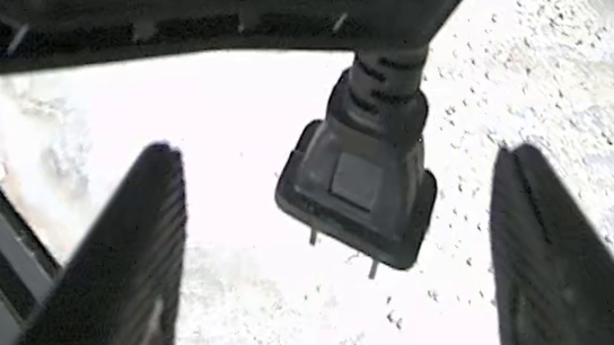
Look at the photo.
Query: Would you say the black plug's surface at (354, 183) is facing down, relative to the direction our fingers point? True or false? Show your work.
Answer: Normal (right, down, forward): (-0.29, 0.51, -0.81)
Fingers: (0.02, -0.80, 0.60)
Result: False.
